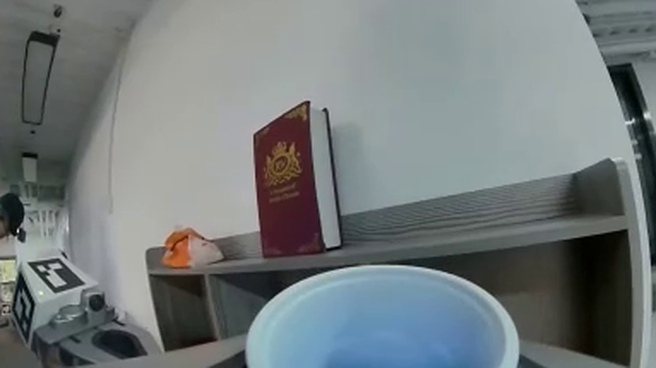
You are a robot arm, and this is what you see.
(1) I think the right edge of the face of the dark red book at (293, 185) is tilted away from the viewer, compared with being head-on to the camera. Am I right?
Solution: Nope.
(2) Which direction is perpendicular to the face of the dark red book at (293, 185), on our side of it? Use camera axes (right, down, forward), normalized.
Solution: (-0.71, -0.07, -0.70)
